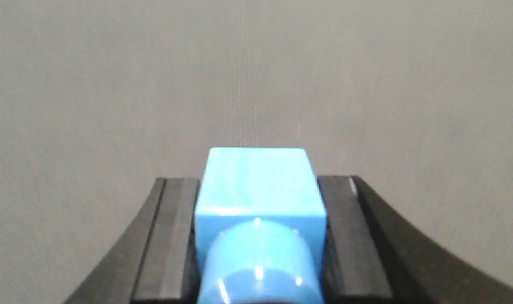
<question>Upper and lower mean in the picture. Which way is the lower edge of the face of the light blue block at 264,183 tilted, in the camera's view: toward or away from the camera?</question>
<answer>toward</answer>
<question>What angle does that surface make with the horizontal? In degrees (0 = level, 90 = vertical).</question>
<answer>22 degrees</answer>
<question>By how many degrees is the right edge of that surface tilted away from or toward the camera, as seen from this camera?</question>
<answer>4 degrees away</answer>
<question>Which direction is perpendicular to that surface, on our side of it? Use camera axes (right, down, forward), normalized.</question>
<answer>(0.03, -0.85, -0.53)</answer>
